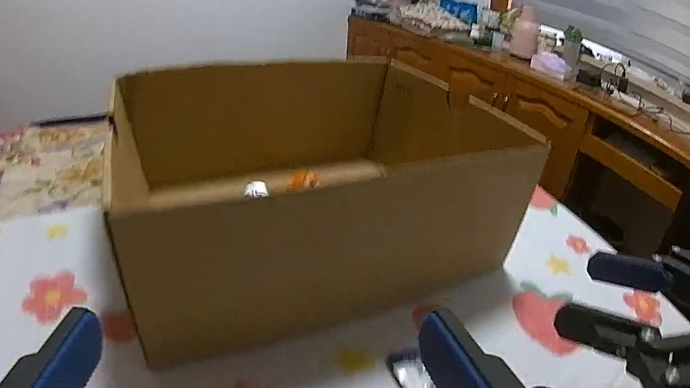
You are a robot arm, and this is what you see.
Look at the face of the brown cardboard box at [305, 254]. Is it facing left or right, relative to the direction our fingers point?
right
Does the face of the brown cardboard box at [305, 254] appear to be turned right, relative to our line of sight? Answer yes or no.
yes
